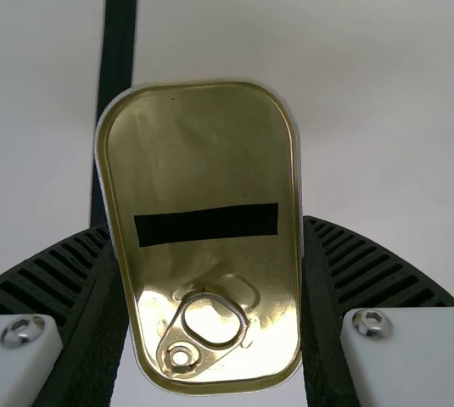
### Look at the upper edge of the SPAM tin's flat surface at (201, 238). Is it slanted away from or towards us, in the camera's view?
towards us

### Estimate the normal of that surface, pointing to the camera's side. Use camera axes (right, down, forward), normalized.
x=-0.01, y=0.17, z=-0.98

